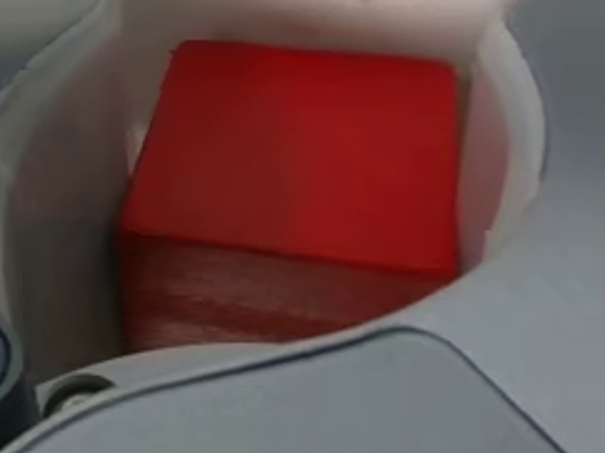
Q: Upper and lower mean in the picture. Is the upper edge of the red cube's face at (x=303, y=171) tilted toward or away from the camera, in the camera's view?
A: away from the camera
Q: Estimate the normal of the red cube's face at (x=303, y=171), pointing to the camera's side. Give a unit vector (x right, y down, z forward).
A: x=0.05, y=-0.67, z=-0.74
